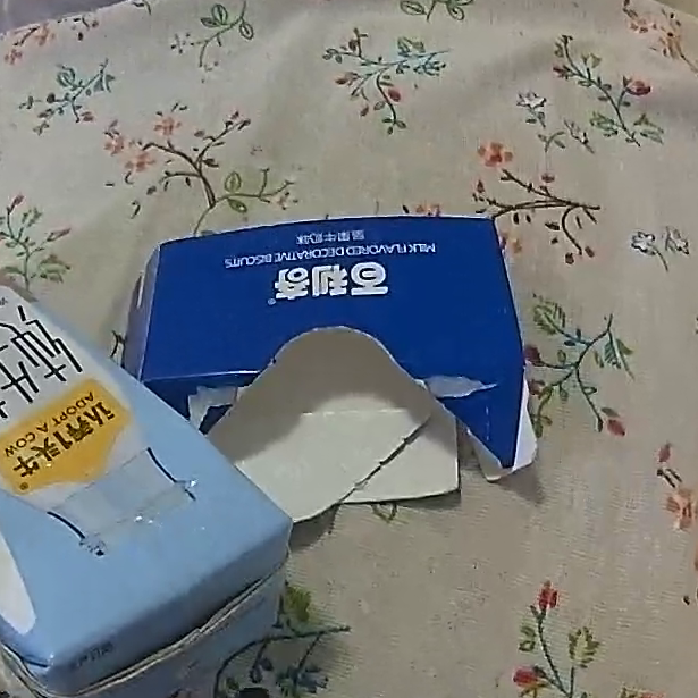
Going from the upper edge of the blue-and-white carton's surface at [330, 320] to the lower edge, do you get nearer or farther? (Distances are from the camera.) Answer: nearer
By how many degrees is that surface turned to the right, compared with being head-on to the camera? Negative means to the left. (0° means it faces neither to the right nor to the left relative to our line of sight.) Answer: -7
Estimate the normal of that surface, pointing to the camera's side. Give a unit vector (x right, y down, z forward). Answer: x=-0.08, y=-0.55, z=-0.83
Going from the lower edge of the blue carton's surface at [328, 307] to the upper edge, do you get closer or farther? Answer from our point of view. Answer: farther
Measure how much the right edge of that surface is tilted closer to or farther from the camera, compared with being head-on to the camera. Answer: closer by 8°
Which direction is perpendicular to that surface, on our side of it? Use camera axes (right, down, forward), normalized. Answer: x=-0.08, y=-0.56, z=-0.82
